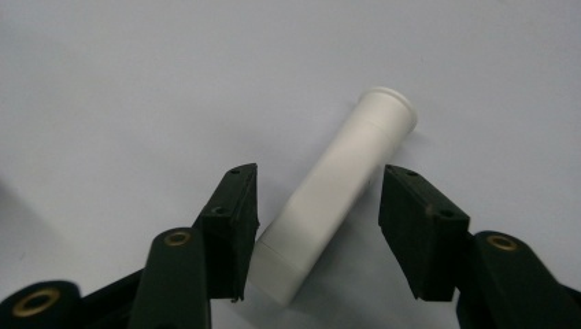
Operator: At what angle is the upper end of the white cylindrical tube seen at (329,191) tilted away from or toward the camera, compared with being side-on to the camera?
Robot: Away from the camera by 23°
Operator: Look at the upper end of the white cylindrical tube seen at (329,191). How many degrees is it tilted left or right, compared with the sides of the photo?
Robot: Right by 36°
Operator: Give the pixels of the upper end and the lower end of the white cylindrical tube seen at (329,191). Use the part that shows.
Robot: (399,93) and (259,289)
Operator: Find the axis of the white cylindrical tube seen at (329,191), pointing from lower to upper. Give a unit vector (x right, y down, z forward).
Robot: (0.59, -0.74, 0.33)
